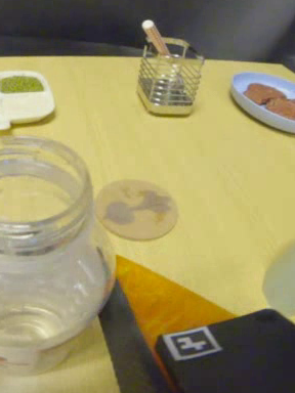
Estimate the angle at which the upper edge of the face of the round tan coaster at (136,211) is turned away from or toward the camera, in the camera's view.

33° away

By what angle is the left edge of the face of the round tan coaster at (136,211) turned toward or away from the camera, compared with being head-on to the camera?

20° toward

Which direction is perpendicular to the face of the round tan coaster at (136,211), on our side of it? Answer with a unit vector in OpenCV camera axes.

[0.30, -0.56, -0.77]

